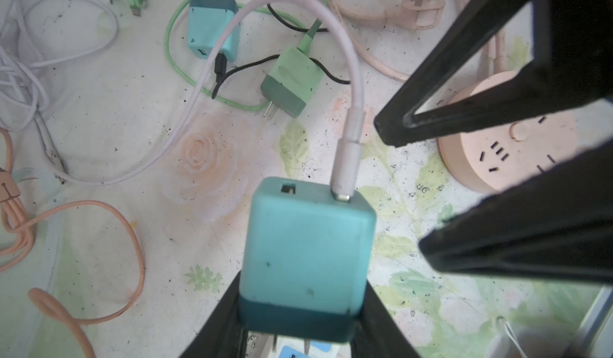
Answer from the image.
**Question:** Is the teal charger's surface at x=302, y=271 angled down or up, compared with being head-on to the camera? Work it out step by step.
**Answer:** Normal (right, down, forward): (0.03, 0.21, -0.98)
Result: Down

